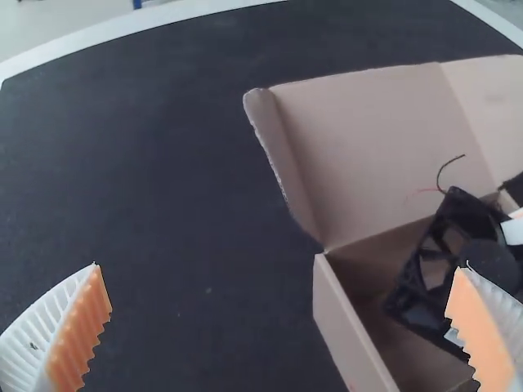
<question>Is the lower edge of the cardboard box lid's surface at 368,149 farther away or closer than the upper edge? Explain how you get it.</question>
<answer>Normal (right, down, forward): x=0.13, y=-0.28, z=-0.95
Result: Closer.</answer>
